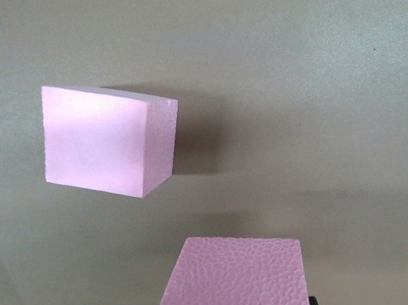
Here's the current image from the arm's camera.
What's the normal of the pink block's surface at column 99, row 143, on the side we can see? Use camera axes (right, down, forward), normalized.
(-0.24, 0.17, -0.96)
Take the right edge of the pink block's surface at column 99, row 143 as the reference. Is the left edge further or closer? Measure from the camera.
further
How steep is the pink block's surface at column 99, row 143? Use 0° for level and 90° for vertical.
1°
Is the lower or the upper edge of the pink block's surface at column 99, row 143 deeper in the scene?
lower
